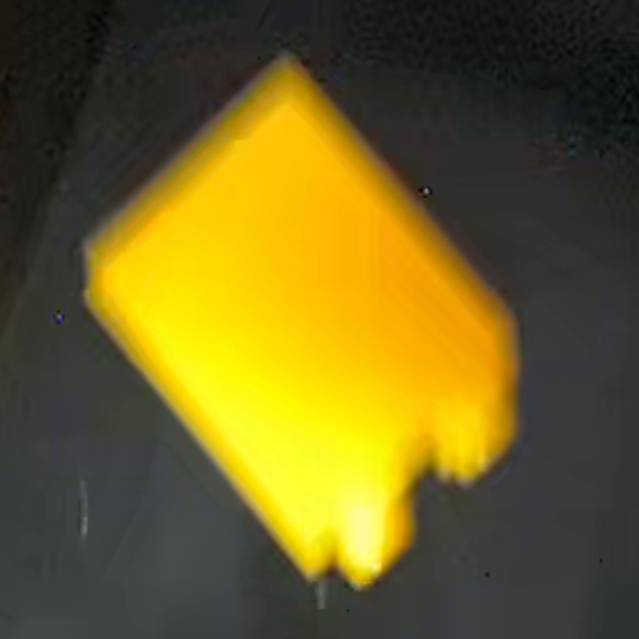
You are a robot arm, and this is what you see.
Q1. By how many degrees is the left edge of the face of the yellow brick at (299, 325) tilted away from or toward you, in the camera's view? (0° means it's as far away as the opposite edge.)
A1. 4° toward

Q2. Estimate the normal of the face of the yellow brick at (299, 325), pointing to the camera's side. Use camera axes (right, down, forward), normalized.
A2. x=0.08, y=-0.08, z=-0.99

